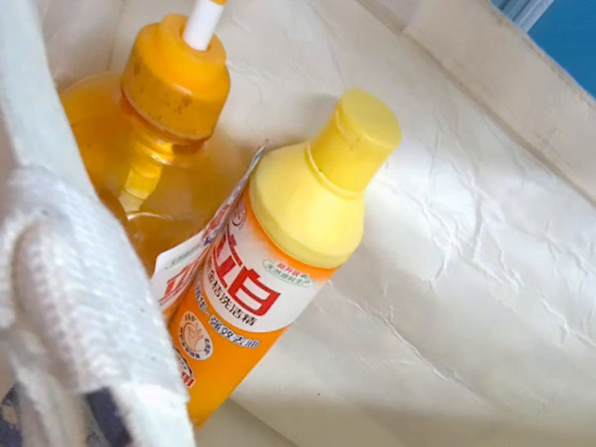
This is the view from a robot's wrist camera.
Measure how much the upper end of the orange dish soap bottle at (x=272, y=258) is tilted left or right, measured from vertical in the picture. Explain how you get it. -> Ends: upper (x=381, y=101); lower (x=169, y=406)
Result: Right by 35 degrees.
